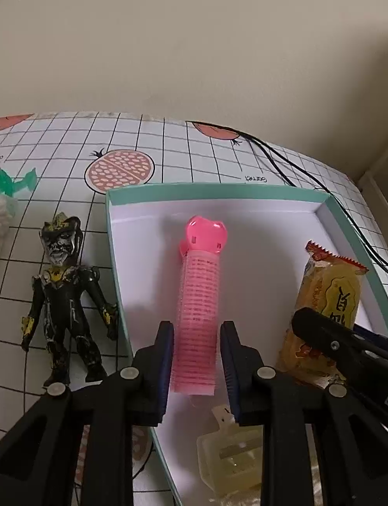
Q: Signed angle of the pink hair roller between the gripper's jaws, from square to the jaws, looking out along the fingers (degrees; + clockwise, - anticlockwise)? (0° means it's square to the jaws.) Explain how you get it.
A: Ends: upper column 204, row 216; lower column 190, row 395
Axis, lower to upper (right, down, forward): x=0.08, y=-0.88, z=0.47
Fingers: x=-0.01, y=-0.21, z=0.98
Result: 6
